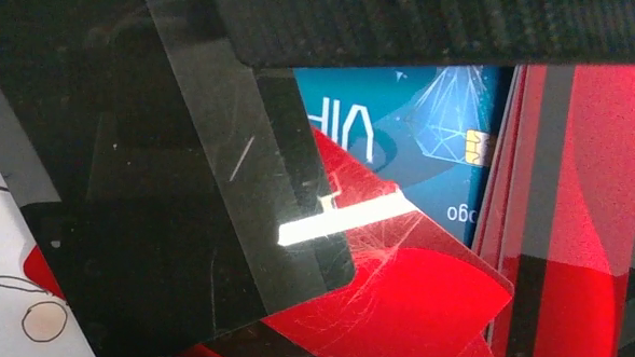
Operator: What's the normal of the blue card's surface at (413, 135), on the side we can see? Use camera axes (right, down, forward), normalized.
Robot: (0.52, 0.02, -0.86)
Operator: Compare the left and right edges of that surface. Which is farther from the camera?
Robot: The right edge
